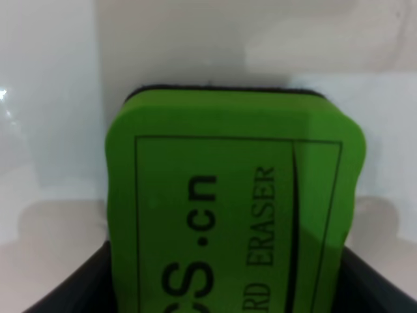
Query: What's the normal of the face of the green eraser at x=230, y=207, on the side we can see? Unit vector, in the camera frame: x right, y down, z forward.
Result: (0.04, 0.34, -0.94)
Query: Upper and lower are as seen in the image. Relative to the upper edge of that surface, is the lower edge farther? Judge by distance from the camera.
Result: Yes.
